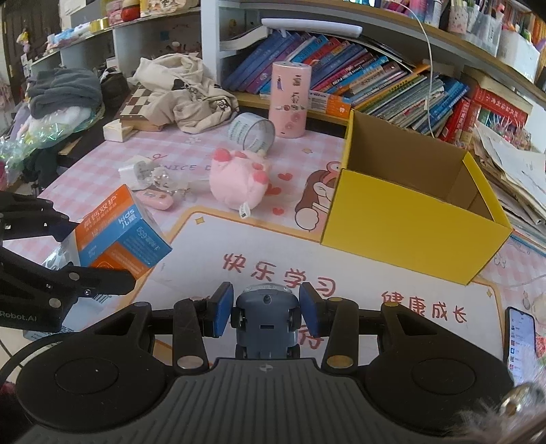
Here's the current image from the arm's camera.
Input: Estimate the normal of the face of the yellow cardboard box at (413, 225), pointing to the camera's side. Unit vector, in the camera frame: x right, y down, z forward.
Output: x=-0.33, y=0.68, z=-0.66
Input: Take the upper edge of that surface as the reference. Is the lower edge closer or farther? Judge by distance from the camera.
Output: farther
